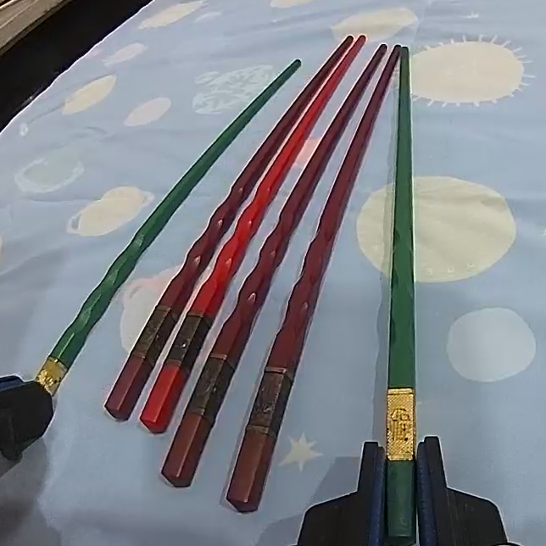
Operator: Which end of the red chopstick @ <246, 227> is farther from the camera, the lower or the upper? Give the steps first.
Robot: Ends: upper <363, 36>; lower <149, 430>
Axis, lower to upper (right, down, forward): x=0.35, y=-0.76, z=0.55
Result: the upper end
